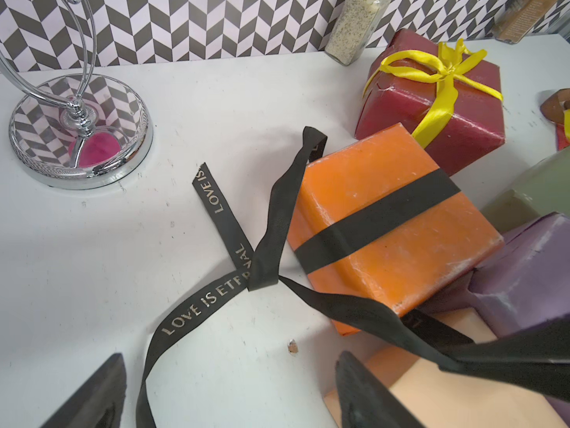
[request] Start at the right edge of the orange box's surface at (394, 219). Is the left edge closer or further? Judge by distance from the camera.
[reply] Closer.
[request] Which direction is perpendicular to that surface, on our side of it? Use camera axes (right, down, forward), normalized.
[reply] [0.31, -0.39, -0.87]
